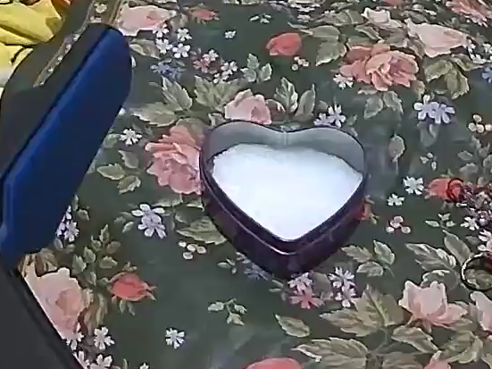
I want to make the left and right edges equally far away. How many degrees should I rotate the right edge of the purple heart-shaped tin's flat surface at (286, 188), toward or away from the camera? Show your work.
Normal (right, down, forward): x=0.02, y=-0.68, z=-0.74
Result: Turn it toward the camera by 4 degrees.
